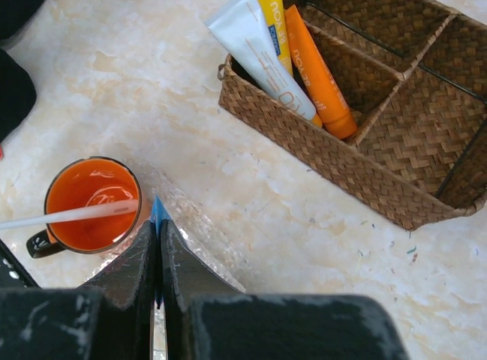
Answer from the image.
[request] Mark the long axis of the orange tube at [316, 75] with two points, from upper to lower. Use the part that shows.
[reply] [284, 11] and [346, 137]
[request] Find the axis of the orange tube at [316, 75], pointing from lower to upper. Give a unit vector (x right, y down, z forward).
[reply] (-0.47, -0.83, -0.30)
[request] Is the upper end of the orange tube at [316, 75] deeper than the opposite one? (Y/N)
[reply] N
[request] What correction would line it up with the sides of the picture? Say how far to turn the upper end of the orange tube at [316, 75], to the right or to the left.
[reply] turn it to the right by 26°
